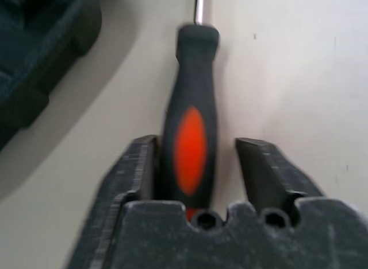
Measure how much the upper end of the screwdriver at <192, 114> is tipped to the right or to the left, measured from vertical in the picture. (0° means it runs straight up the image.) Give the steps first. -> Ends: upper <200, 0>; lower <185, 219>
Result: 4° right.
